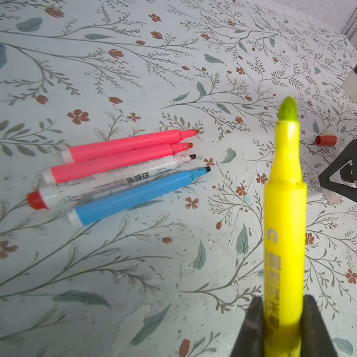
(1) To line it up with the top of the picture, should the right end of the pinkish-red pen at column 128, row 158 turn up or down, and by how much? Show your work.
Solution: Ends: right column 192, row 143; left column 43, row 178
Result: turn it down by 13 degrees
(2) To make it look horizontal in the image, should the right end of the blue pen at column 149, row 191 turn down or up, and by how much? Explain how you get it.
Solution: Ends: right column 210, row 168; left column 69, row 221
Result: turn it down by 21 degrees
